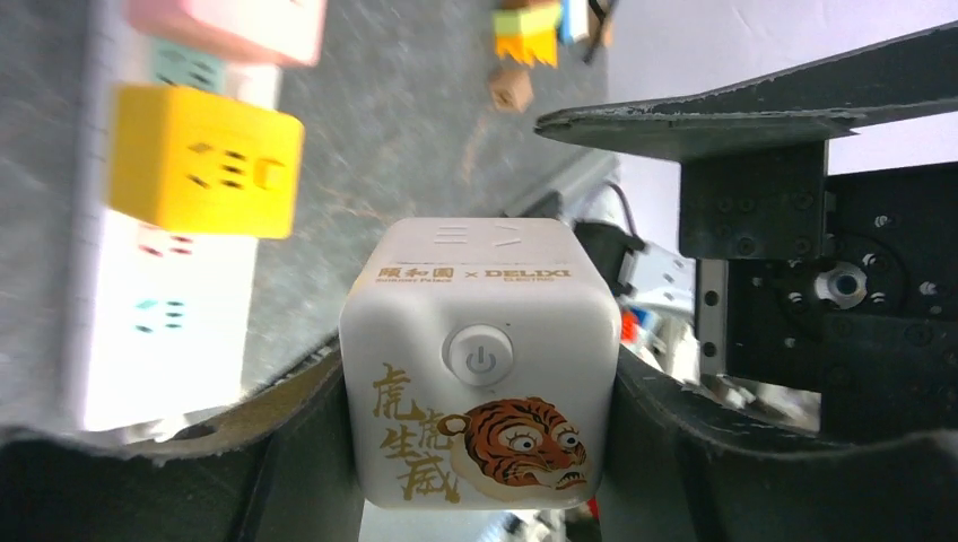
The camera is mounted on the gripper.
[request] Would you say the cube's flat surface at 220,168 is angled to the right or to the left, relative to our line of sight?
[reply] Right
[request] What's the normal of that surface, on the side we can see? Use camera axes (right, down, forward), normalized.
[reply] (0.79, 0.22, -0.57)
